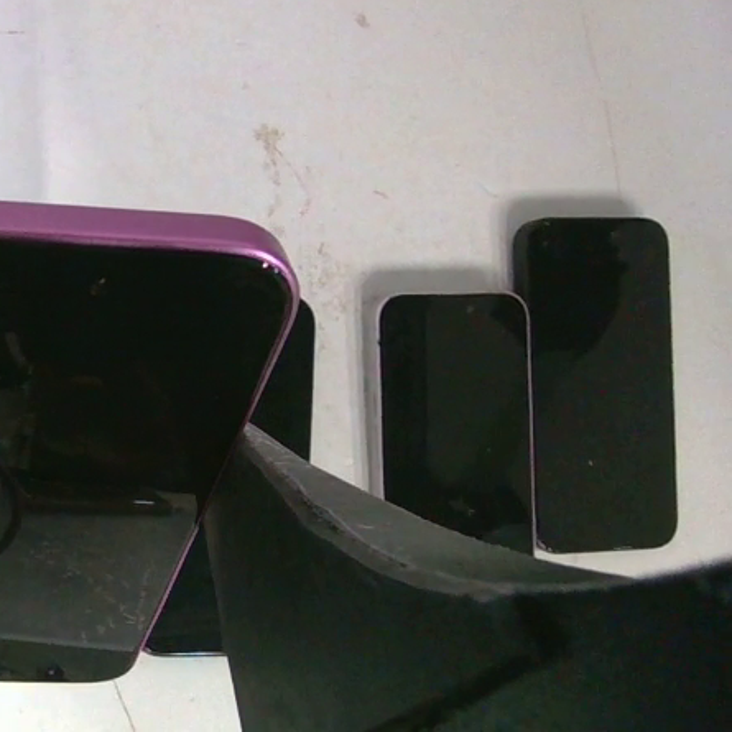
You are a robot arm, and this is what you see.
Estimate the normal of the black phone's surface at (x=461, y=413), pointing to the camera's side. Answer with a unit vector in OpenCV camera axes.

x=0.53, y=0.01, z=-0.85

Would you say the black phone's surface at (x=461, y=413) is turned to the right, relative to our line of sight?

yes

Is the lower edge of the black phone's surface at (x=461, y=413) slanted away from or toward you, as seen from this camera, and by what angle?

away from me by 4°

